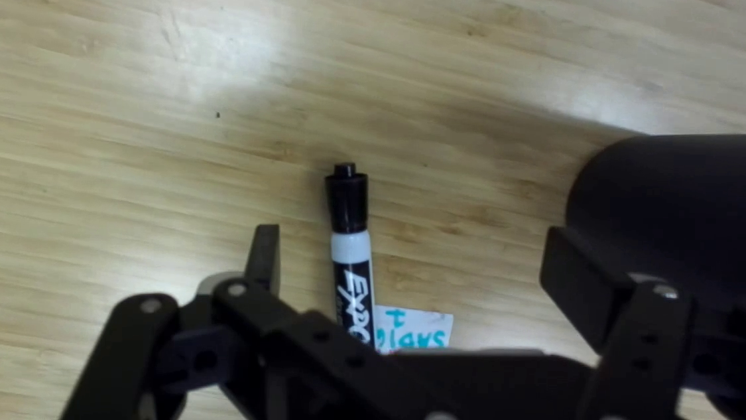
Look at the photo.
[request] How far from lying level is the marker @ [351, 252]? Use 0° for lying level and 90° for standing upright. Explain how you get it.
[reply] Ends: upper [346, 163]; lower [357, 347]
Axis, lower to upper (right, down, forward): [-0.05, -0.97, -0.23]
Up: [0.19, 0.24, -0.95]
Result: 1 deg
